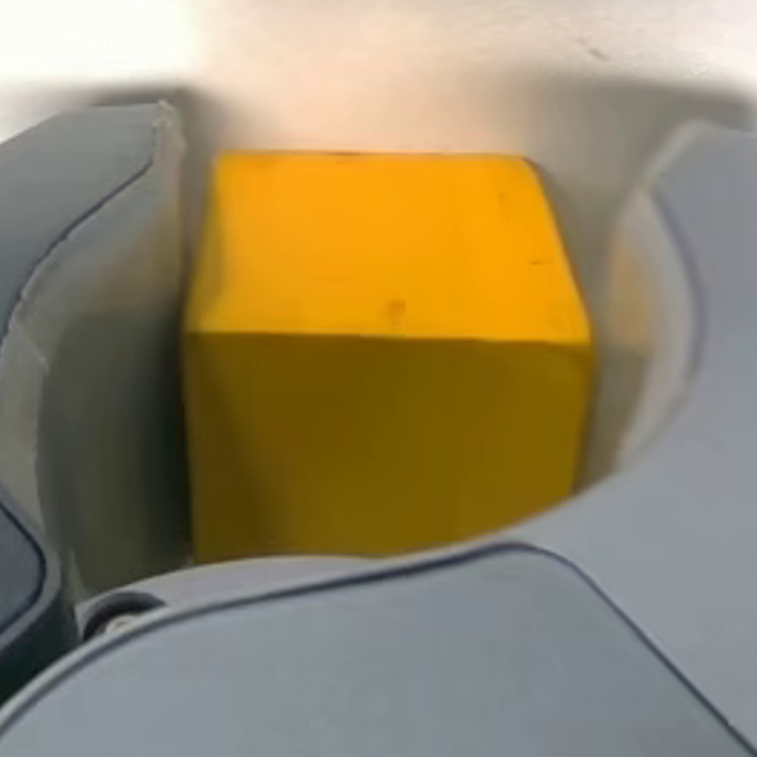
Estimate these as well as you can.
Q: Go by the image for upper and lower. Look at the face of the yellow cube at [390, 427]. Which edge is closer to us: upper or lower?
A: Upper
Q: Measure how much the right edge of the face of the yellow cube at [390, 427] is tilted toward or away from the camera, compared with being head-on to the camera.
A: Away by 2 deg
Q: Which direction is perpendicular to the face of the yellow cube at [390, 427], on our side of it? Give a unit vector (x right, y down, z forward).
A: x=0.02, y=0.51, z=-0.86
